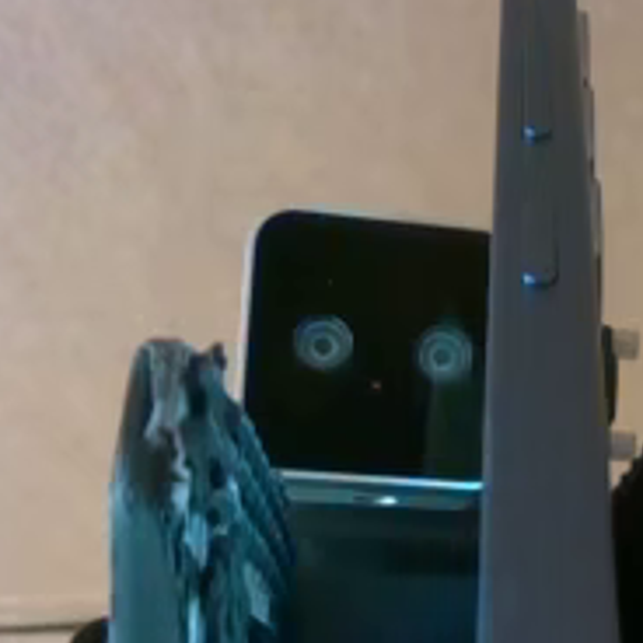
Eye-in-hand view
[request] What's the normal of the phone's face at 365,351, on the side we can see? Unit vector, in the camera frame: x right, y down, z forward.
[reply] (-0.01, -0.35, -0.94)
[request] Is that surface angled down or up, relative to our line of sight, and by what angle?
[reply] 19 degrees up
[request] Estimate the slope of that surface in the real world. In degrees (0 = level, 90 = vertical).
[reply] 84 degrees
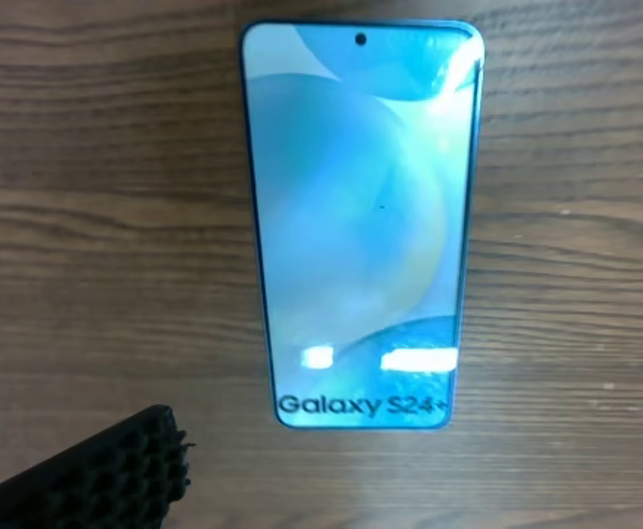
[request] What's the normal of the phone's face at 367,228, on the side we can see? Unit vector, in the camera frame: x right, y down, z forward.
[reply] (-0.12, 0.40, -0.91)
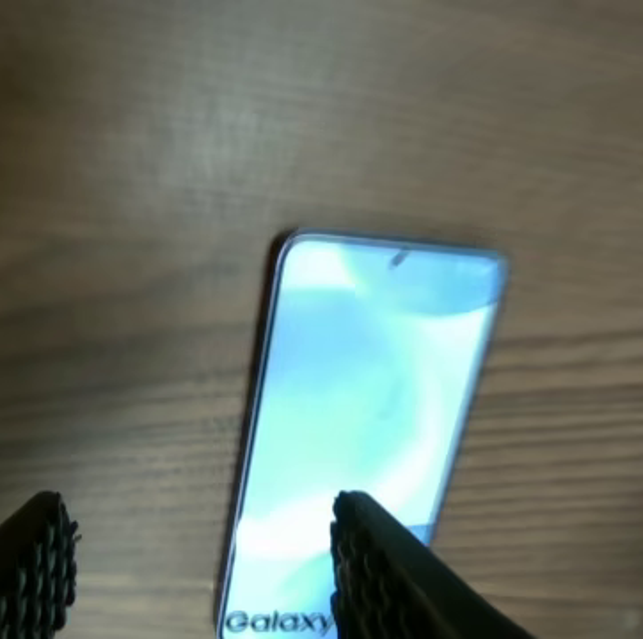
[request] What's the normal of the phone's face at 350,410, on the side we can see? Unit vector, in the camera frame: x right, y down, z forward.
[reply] (0.32, 0.31, -0.90)
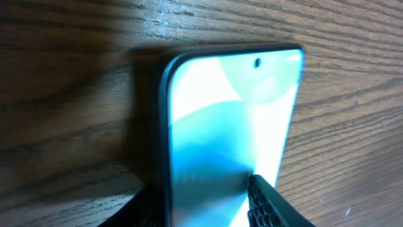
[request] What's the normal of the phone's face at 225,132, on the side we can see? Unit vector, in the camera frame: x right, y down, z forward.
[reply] (0.48, 0.34, -0.81)
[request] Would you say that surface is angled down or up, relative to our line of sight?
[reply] Down
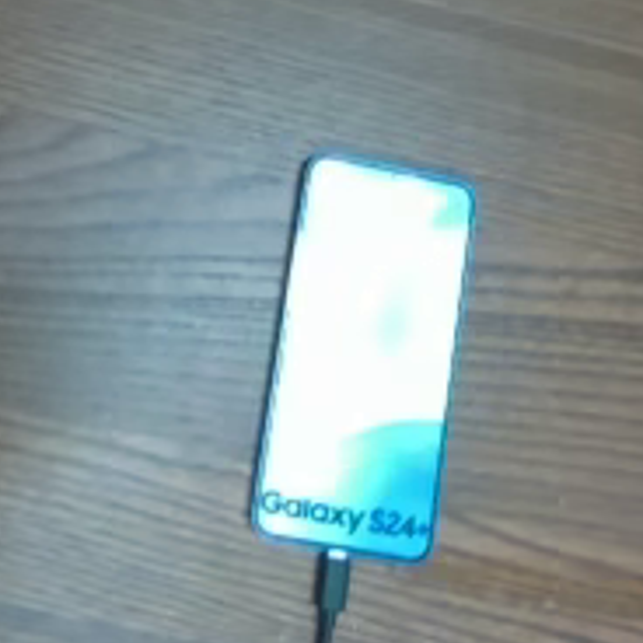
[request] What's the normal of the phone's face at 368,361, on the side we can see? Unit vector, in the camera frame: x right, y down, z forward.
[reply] (0.27, 0.00, -0.96)
